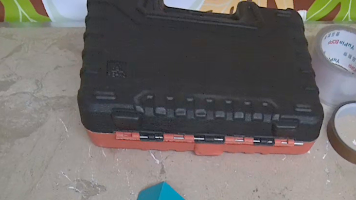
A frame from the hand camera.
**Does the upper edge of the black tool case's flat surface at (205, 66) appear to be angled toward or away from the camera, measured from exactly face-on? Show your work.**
Normal (right, down, forward): x=0.01, y=-0.76, z=-0.65
Result: Away

